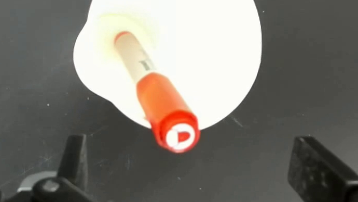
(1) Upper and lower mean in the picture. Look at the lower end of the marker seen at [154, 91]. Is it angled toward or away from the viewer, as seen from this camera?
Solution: Toward.
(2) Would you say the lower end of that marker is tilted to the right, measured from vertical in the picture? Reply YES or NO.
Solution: YES
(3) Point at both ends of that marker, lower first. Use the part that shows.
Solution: [188, 150] and [121, 32]
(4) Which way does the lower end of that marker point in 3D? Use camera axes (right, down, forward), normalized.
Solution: x=0.32, y=0.49, z=-0.81
